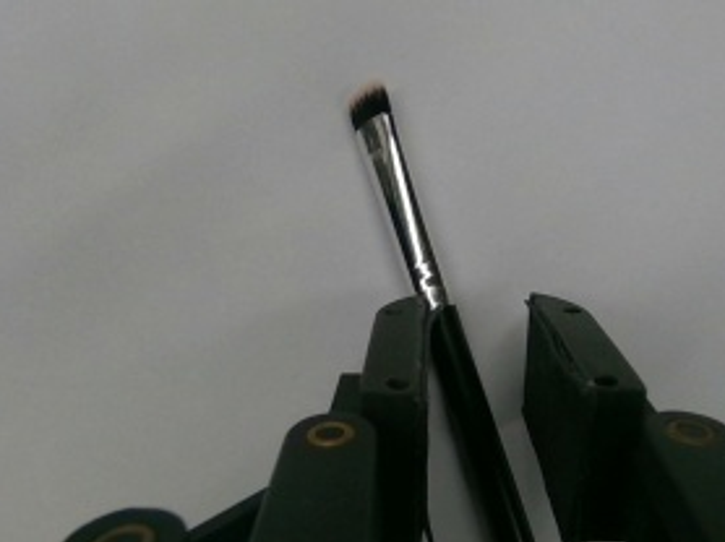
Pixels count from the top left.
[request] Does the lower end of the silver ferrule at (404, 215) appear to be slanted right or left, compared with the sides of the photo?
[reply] right
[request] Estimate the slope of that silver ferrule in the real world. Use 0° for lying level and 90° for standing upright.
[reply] 0 degrees
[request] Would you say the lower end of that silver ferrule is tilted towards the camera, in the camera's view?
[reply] yes
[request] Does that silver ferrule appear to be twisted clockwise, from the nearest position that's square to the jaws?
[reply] no
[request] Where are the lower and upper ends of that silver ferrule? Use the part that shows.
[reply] (437, 308) and (369, 118)
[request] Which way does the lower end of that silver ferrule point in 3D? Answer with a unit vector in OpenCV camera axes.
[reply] (0.31, 0.92, -0.24)
